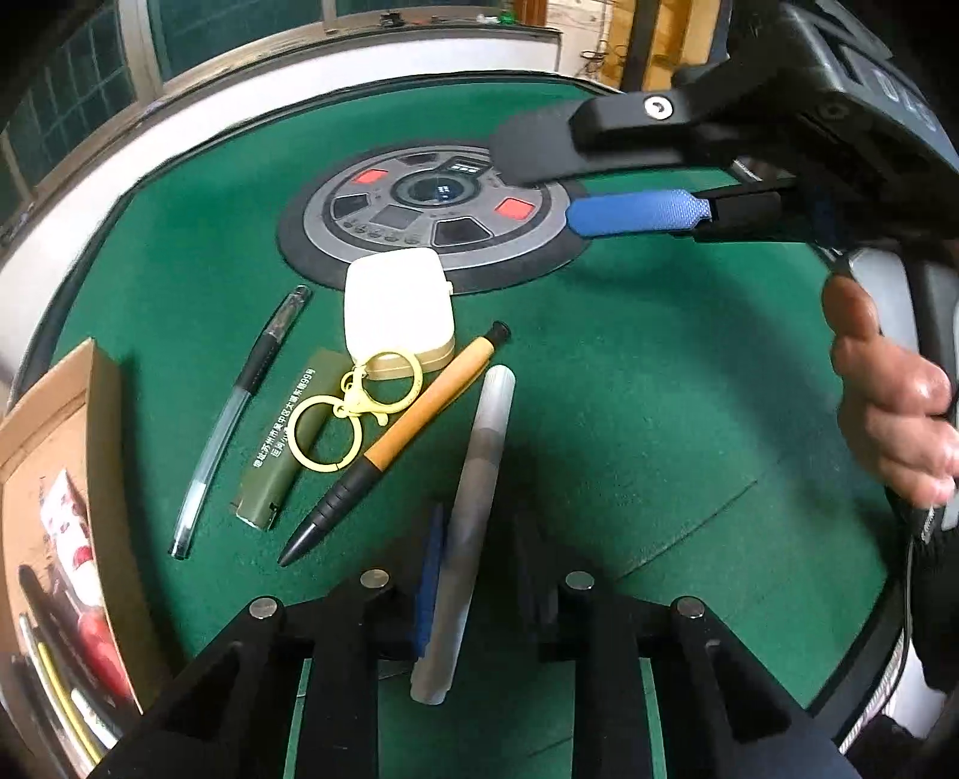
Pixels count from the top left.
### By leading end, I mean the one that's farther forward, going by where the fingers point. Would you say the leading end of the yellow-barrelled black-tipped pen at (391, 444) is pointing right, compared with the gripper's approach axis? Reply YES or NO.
YES

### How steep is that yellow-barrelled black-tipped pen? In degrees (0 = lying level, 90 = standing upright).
2°

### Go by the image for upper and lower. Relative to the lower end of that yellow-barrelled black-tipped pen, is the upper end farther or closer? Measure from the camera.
farther

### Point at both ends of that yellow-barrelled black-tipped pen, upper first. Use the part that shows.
(506, 325) and (280, 565)

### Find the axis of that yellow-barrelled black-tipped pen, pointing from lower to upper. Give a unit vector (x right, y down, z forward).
(0.62, -0.67, 0.40)

